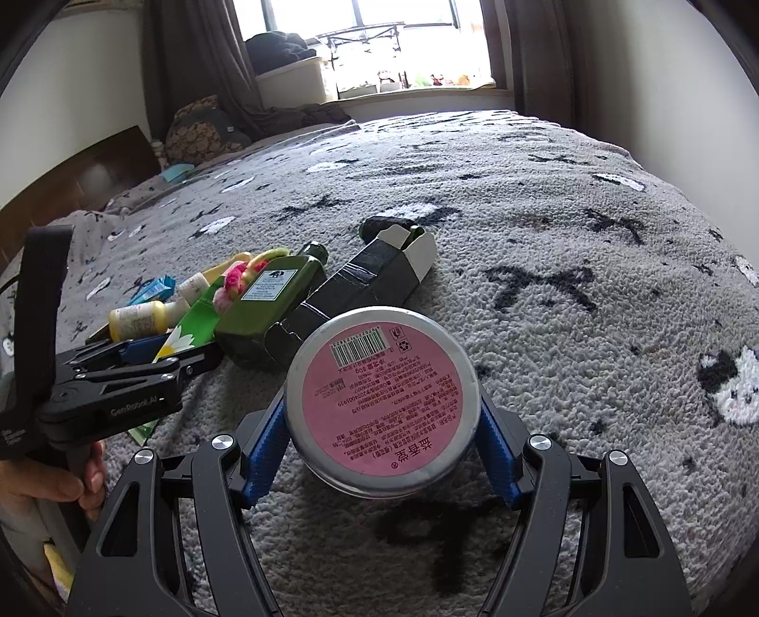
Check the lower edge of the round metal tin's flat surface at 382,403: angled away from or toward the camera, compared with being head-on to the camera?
Toward

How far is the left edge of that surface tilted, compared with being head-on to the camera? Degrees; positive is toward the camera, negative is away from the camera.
4

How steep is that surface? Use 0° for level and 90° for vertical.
23 degrees

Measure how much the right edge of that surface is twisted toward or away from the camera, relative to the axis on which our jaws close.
Away by 3 degrees

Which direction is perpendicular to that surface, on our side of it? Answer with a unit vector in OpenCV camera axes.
(0.06, -0.47, -0.88)

